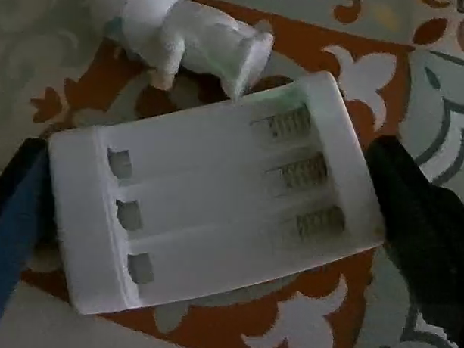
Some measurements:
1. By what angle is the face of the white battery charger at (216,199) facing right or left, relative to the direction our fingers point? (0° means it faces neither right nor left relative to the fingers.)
4° left
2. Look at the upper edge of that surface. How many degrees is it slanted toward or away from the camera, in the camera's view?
8° away
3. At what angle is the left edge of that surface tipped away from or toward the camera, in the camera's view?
2° away
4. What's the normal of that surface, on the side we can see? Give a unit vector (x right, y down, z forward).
x=0.00, y=-0.19, z=-0.98
